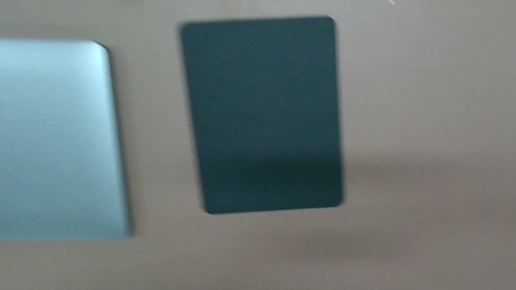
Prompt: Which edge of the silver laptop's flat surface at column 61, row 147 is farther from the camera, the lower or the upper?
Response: lower

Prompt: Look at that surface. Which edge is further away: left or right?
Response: left

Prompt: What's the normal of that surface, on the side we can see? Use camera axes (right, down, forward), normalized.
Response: x=-0.14, y=0.15, z=-0.98

